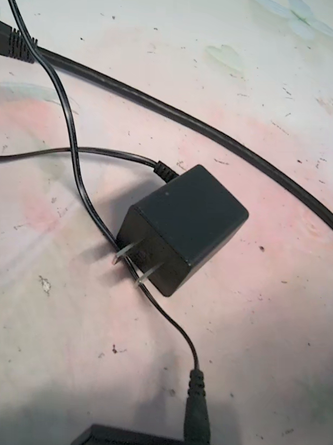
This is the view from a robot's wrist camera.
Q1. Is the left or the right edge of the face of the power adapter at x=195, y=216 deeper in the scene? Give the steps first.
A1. Normal (right, down, forward): x=0.32, y=-0.61, z=-0.72
Result: The right edge

